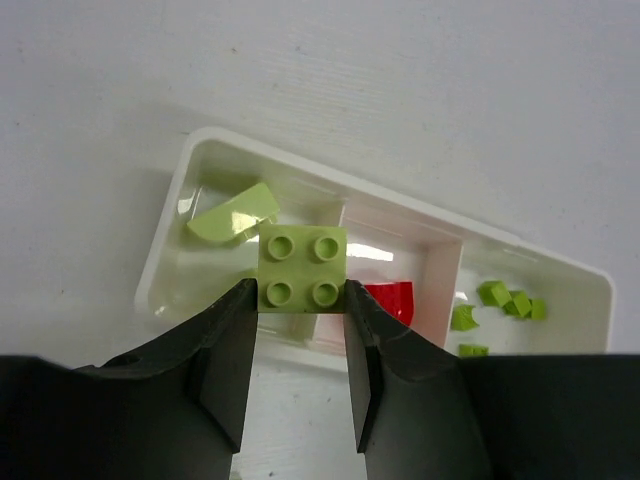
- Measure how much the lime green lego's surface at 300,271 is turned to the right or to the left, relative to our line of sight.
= 0°
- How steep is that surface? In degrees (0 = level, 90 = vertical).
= 16°
